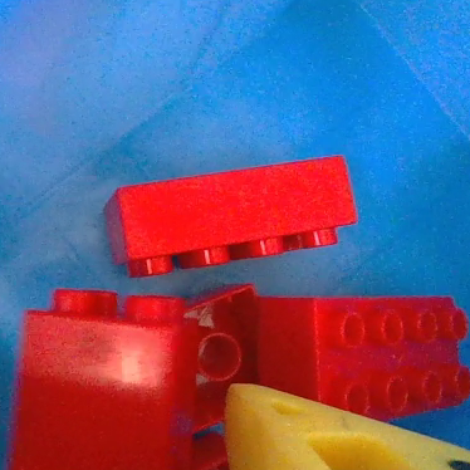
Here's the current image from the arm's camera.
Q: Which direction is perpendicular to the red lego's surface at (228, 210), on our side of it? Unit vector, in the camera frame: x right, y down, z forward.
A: [0.35, -0.11, -0.93]
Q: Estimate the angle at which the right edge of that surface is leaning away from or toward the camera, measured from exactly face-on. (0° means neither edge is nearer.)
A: away by 20°
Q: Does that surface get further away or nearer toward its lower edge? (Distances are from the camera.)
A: nearer
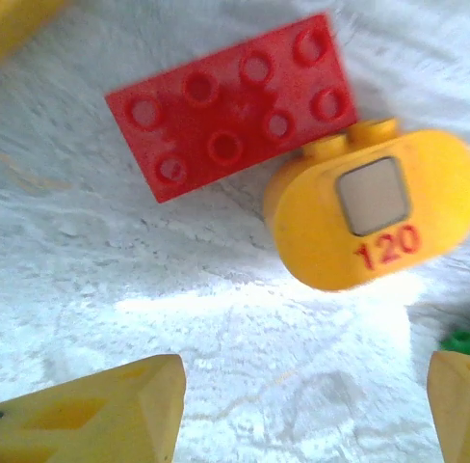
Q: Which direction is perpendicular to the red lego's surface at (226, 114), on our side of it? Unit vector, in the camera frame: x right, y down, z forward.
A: [0.03, 0.25, -0.97]
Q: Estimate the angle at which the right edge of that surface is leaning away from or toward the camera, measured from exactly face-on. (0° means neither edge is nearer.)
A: 0°
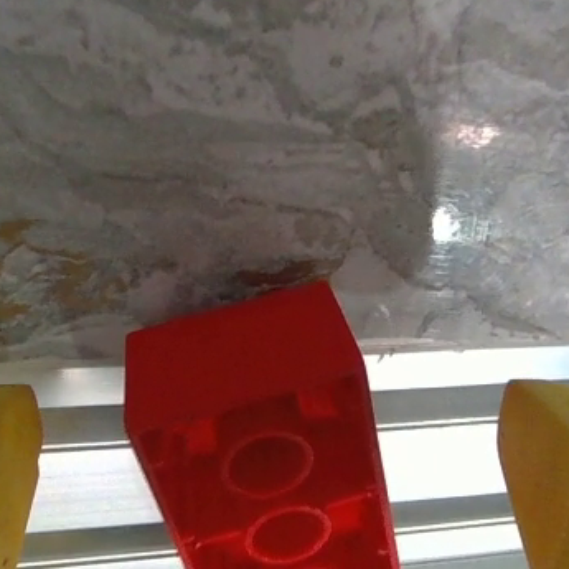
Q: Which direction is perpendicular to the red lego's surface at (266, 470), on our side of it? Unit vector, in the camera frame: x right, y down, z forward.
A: [0.21, 0.54, -0.82]
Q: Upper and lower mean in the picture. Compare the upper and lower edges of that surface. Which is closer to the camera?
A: upper
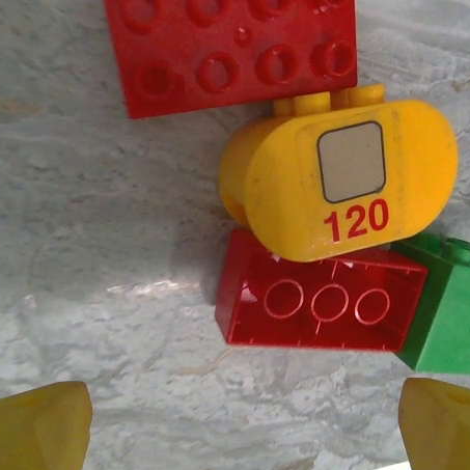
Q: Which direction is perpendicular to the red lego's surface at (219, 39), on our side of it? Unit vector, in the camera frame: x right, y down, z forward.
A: [0.25, 0.29, -0.92]
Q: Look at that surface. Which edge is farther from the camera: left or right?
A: right
